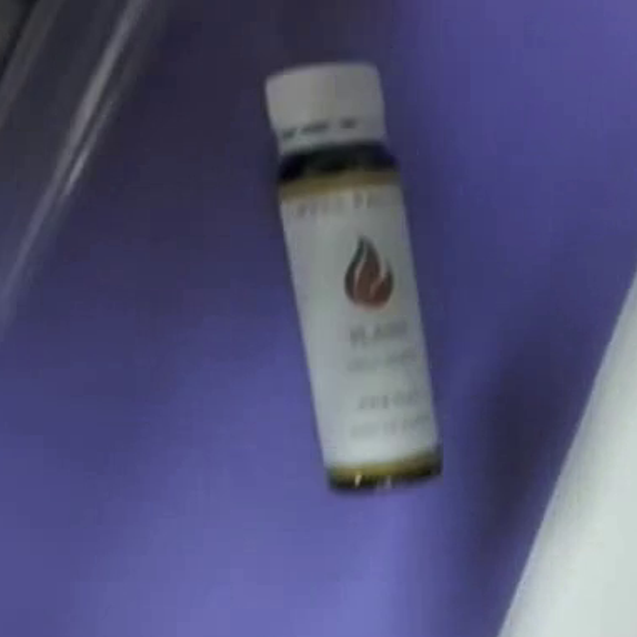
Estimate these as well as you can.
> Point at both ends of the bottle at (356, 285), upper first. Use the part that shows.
(317, 65) and (391, 486)
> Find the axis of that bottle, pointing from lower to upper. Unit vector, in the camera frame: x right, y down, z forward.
x=-0.17, y=-0.98, z=0.07
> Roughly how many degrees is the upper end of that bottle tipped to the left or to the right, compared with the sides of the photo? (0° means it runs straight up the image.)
10° left
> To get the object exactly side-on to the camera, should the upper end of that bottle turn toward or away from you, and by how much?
turn it 5° toward me
